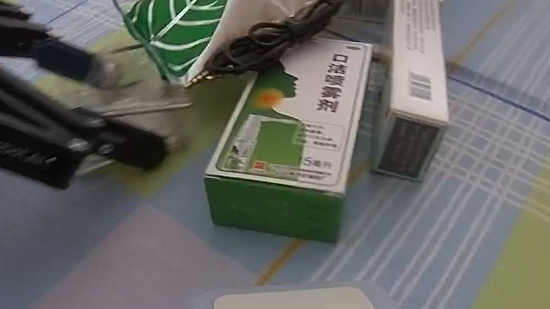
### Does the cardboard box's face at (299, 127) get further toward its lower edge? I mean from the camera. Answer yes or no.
No.

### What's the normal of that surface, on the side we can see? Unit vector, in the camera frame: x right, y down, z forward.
[-0.04, -0.73, -0.68]

